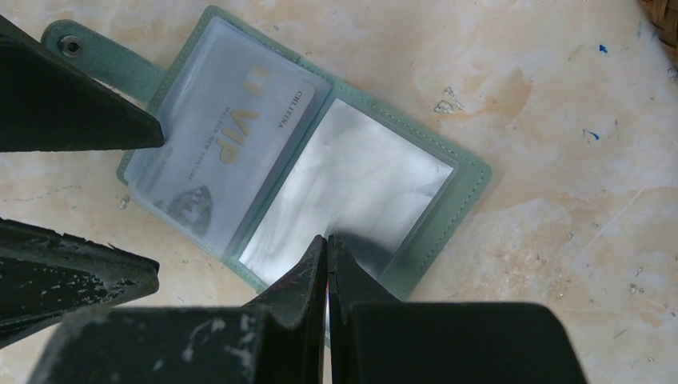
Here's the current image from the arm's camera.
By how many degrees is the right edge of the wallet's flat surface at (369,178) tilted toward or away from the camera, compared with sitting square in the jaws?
6° toward the camera

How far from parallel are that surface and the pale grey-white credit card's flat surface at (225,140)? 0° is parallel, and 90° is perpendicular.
6°

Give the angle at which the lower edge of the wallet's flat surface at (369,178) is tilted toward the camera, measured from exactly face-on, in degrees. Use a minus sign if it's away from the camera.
3

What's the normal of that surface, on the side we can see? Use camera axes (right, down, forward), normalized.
(-0.10, -0.02, -0.99)

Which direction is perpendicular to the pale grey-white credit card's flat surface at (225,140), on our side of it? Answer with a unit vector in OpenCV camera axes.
(-0.20, -0.02, -0.98)

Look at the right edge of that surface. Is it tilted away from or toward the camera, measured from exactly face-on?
toward the camera

